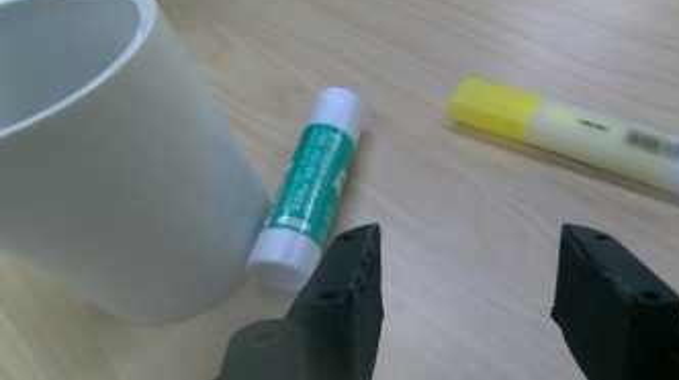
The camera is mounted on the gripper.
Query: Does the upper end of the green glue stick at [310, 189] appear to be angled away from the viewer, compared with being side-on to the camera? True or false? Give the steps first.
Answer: Ends: upper [346, 90]; lower [275, 288]
Axis, lower to upper (right, down, forward): x=0.24, y=-0.77, z=0.59
Result: True.
